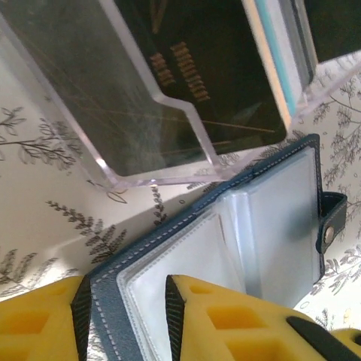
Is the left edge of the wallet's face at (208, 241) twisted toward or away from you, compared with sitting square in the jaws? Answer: Toward me
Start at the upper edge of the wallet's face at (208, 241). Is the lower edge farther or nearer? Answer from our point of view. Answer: Farther
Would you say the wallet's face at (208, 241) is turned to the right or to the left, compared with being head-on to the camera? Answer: To the right
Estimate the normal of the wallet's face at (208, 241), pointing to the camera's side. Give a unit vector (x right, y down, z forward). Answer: (0.66, 0.16, -0.73)
